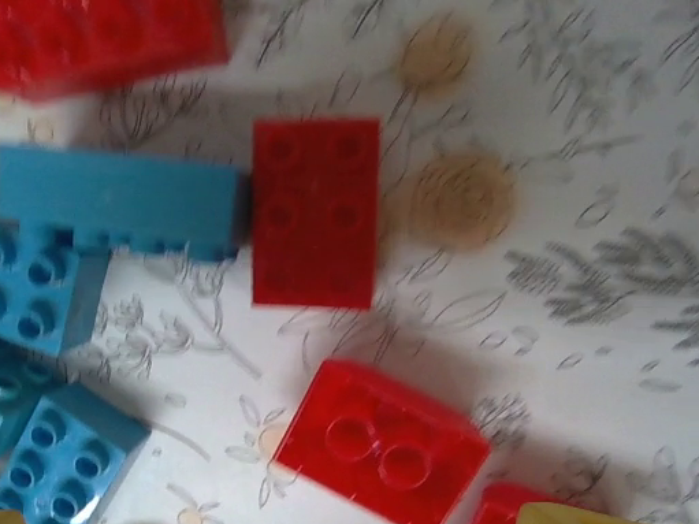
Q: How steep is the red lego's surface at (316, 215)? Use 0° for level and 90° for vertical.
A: 4 deg
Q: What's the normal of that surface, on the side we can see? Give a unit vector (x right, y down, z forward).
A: (0.03, 0.04, -1.00)
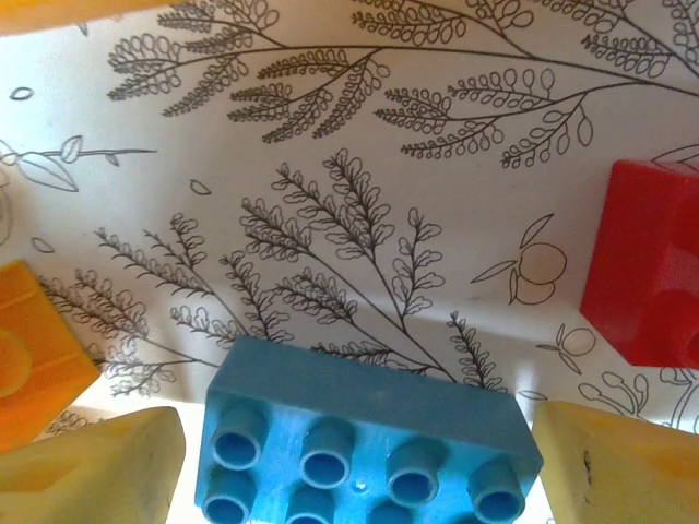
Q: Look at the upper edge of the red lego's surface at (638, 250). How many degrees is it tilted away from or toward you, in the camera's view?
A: 3 deg away from me
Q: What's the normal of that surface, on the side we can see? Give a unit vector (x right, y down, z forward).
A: (-1.00, -0.02, -0.03)
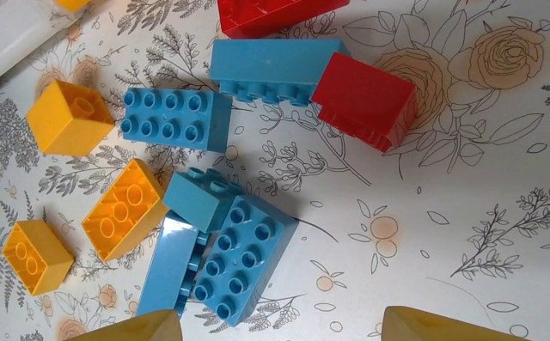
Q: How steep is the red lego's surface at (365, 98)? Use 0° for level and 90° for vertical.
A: 1 deg
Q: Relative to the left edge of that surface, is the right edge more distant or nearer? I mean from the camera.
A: nearer
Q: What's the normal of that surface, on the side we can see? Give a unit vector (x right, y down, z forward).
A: (-0.41, -0.03, -0.91)
